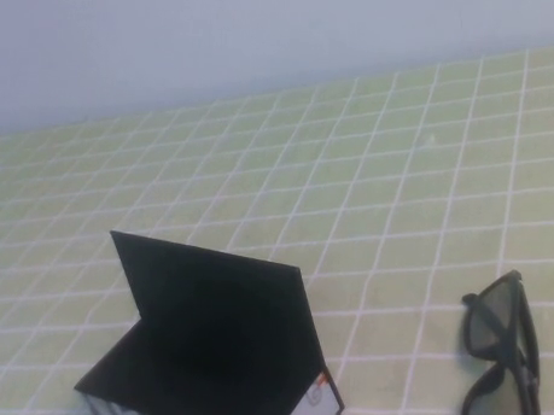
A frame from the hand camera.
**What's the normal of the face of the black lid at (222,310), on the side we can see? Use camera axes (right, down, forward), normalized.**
x=-0.57, y=0.50, z=-0.65

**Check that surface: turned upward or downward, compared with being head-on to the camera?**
down

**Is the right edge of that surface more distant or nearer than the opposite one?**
nearer

